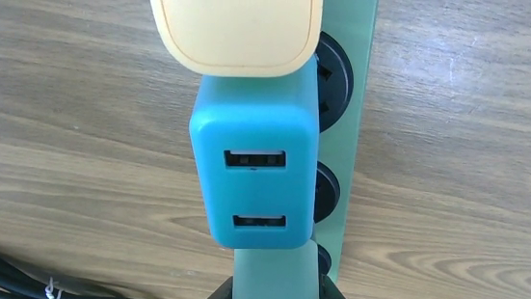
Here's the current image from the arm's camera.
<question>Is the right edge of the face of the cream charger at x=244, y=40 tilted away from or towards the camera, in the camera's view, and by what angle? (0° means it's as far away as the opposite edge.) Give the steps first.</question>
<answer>Normal (right, down, forward): x=-0.04, y=0.56, z=-0.83
Result: Towards by 5°</answer>
